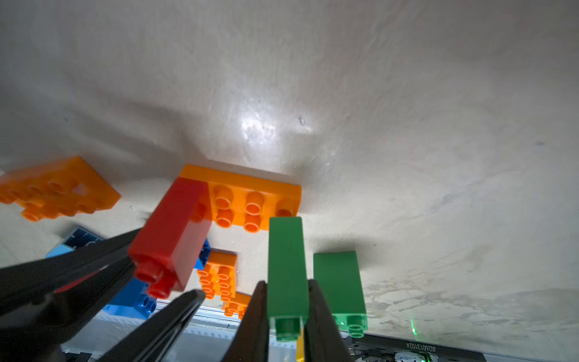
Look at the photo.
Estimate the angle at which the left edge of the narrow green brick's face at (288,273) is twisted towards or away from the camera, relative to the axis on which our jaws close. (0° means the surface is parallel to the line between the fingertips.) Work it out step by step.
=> Normal (right, down, forward): (0.05, -0.64, -0.77)
Line between the fingertips: (1.00, 0.01, 0.01)
Result: towards by 2°
